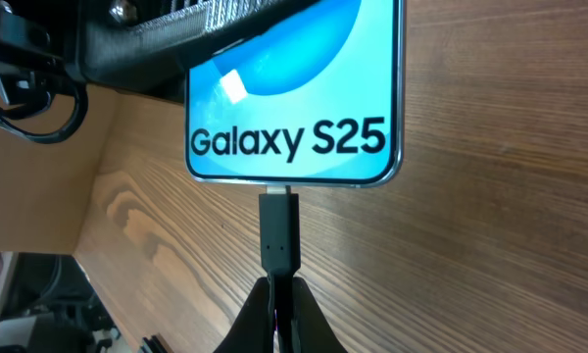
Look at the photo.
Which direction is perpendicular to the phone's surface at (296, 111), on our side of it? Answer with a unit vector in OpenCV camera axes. (-0.45, 0.02, -0.89)
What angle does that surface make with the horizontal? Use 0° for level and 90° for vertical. 16°
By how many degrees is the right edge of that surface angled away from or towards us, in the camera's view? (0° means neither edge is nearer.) towards us by 27°
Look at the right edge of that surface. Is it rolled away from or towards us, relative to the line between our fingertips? towards us
